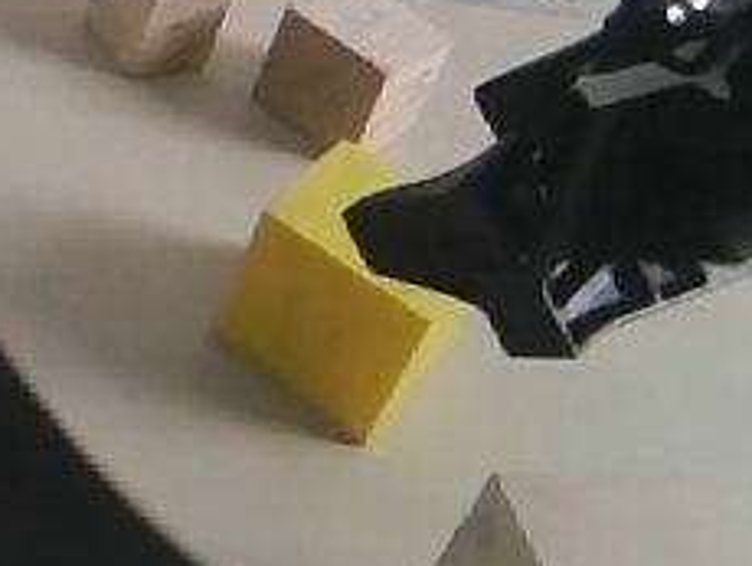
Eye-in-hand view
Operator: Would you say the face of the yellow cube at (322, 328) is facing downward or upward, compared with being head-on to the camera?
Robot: Downward
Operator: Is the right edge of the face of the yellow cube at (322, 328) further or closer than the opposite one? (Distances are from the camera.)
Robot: Closer
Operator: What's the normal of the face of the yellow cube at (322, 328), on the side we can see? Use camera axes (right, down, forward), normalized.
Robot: [-0.45, 0.46, -0.76]
